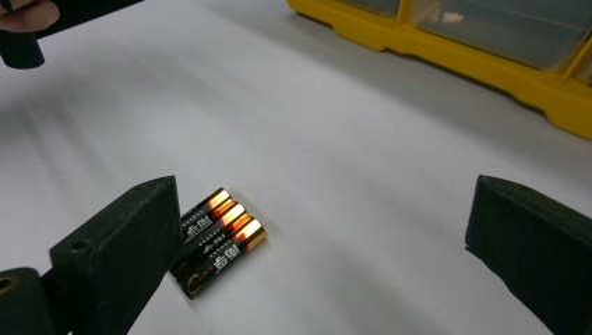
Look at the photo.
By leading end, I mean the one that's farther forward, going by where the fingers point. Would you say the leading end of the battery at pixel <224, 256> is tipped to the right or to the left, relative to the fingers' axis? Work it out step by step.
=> Ends: right <261, 224>; left <183, 291>
Axis, left to right (right, down, forward): x=0.72, y=-0.59, z=0.37
Fingers: x=-0.01, y=-0.31, z=0.95
Result: Right
